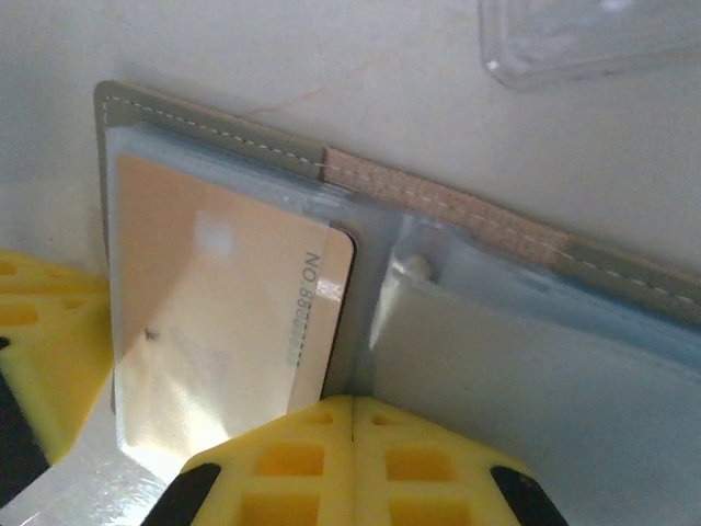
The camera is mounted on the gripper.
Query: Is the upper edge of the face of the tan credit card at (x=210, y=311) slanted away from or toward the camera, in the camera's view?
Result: Toward the camera
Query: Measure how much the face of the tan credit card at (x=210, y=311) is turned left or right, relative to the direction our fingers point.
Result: Left by 23 deg
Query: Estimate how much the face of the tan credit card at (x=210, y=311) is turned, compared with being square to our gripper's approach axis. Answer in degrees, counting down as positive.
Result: -7
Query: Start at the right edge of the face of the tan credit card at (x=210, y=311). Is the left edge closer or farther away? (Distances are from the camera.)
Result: Farther away
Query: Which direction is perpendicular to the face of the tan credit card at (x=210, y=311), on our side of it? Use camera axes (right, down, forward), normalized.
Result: [-0.39, 0.31, -0.87]
